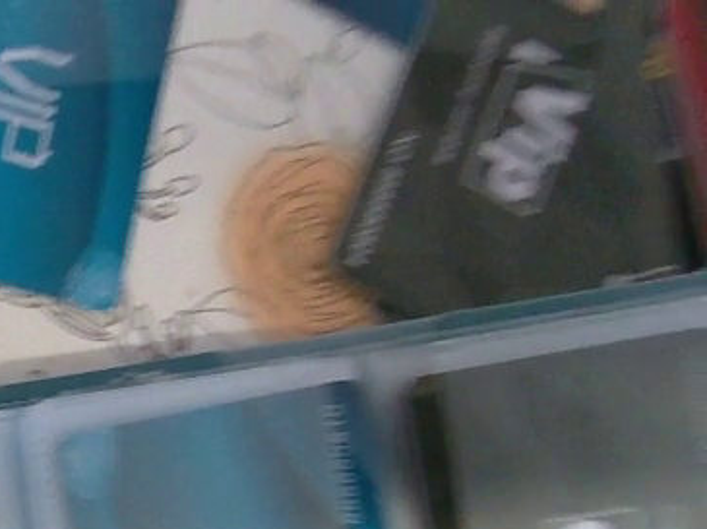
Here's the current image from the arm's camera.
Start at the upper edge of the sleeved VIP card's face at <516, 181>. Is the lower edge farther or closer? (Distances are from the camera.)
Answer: Closer.
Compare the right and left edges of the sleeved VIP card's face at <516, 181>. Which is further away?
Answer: Right.
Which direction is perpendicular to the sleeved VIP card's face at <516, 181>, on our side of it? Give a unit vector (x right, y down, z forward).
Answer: x=0.58, y=-0.23, z=-0.78
